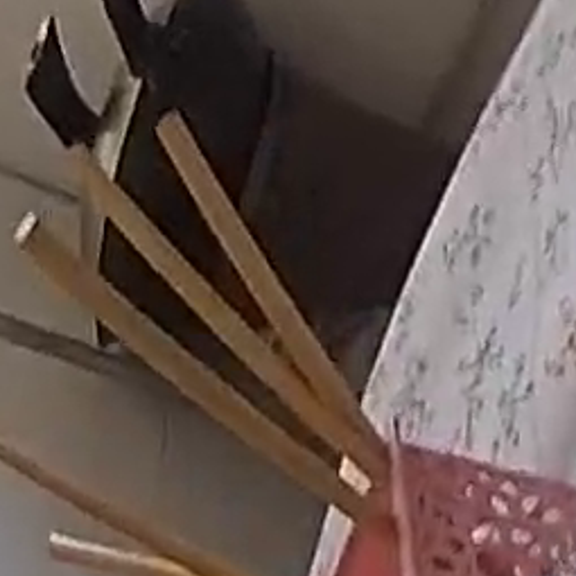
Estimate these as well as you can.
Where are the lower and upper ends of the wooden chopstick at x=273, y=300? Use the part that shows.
x=394, y=477 and x=164, y=117

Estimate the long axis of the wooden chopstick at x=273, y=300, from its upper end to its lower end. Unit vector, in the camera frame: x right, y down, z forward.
x=0.57, y=0.82, z=-0.03

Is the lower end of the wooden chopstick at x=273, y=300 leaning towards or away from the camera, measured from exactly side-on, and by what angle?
towards by 1°

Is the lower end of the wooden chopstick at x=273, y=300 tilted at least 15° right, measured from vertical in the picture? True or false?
true

